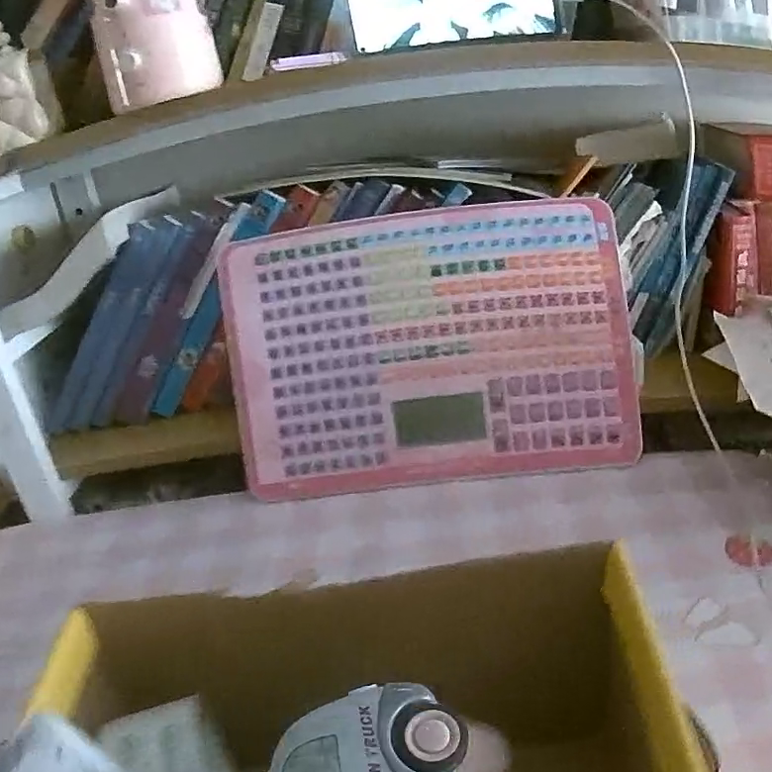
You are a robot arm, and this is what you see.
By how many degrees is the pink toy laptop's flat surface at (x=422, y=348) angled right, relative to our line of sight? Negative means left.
-3
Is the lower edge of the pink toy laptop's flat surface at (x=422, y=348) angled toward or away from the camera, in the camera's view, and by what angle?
toward by 5 degrees
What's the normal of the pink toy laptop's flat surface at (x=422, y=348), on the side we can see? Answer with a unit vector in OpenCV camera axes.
(-0.09, -0.03, -1.00)
